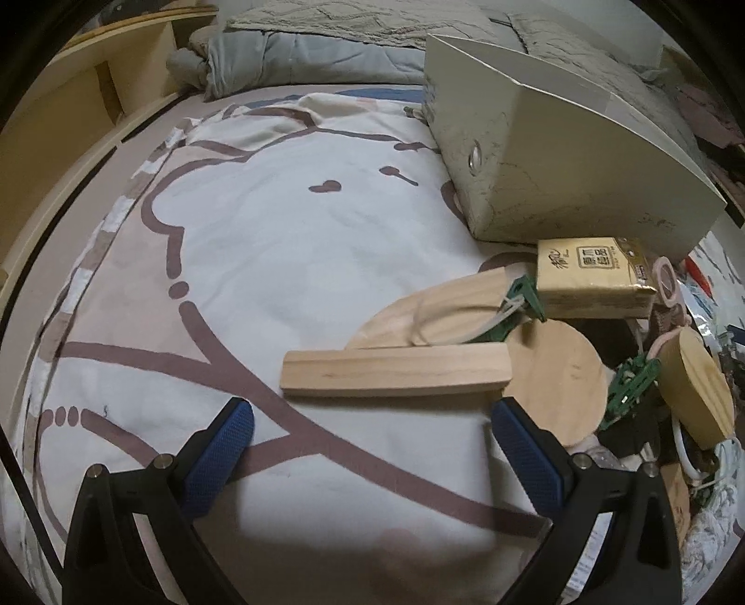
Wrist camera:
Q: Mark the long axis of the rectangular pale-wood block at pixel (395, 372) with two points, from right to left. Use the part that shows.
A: (511, 365) and (279, 373)
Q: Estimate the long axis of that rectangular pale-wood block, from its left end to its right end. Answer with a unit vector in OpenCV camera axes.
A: (0.99, -0.05, -0.10)
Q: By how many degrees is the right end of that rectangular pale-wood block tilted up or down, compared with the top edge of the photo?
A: Up by 2 deg.
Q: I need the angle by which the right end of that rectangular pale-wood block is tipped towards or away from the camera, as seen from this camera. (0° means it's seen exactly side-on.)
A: Towards the camera by 2 deg.
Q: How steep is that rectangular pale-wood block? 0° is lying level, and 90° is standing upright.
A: 11 deg.
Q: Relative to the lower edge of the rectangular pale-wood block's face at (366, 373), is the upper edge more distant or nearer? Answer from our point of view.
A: More distant.
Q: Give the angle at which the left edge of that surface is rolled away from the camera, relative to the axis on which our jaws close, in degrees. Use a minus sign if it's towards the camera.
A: 7
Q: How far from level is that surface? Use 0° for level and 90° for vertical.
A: 10 deg.
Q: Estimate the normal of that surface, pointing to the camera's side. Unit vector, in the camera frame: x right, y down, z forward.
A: (-0.10, -0.55, -0.83)
